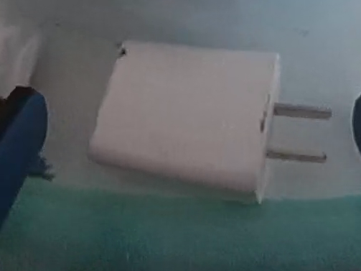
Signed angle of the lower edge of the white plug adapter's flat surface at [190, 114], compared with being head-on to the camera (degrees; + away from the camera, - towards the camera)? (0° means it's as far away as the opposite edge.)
-15
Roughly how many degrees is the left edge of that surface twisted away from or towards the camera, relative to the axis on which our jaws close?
13 degrees away
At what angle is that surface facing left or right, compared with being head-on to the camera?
14 degrees left
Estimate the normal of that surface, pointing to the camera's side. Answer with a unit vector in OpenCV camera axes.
[-0.26, -0.21, -0.94]
